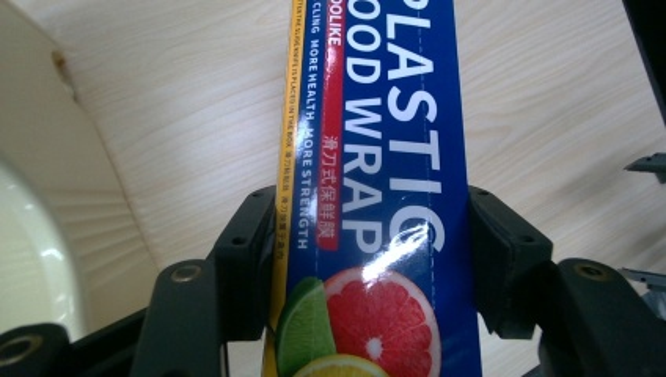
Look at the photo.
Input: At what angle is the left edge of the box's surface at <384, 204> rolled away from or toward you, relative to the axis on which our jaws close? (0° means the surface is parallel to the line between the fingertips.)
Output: toward by 7°
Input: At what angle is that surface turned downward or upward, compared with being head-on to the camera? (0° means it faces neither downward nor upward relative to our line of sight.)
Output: up by 15°
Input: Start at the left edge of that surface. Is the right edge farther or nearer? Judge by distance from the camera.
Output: farther
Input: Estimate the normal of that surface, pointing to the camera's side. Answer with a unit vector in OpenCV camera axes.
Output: x=0.12, y=-0.29, z=-0.95
